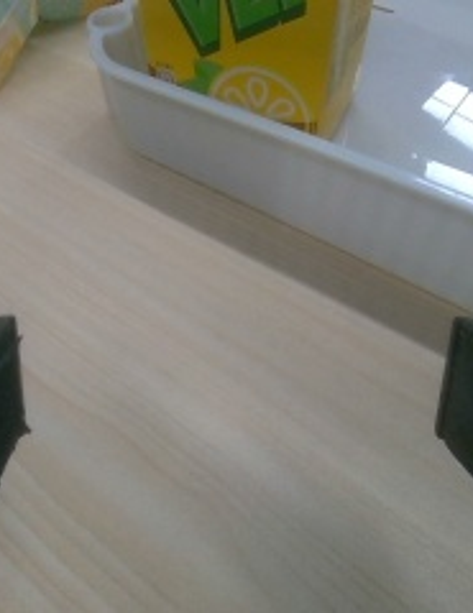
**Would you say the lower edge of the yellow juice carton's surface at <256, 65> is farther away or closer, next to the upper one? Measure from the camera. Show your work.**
Normal (right, down, forward): [-0.40, 0.75, -0.52]
Result: farther away

